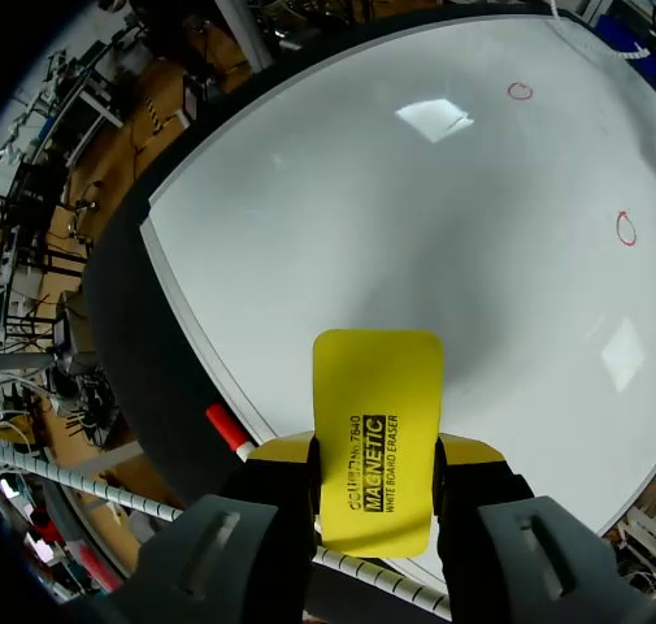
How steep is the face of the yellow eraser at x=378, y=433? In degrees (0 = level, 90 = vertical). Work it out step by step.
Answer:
Normal (right, down, forward): x=-0.14, y=-0.16, z=-0.98
Up: x=-0.22, y=-0.07, z=-0.97
Result: 7°
